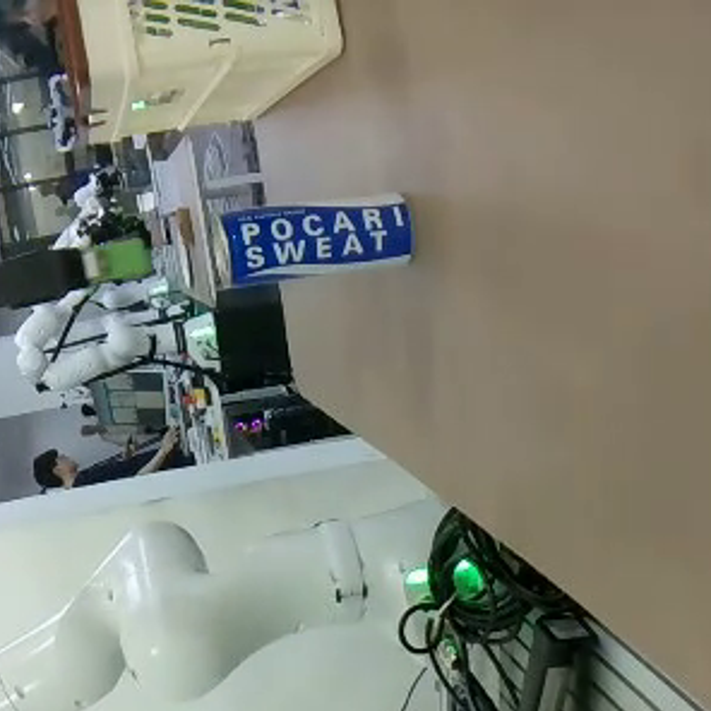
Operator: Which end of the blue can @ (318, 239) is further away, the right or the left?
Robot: the right end
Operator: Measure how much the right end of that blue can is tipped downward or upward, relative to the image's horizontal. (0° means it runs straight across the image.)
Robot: upward by 8 deg
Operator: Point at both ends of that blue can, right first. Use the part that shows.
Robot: (411, 227) and (225, 254)
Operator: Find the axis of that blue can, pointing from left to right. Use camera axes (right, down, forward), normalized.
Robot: (0.94, -0.17, 0.30)
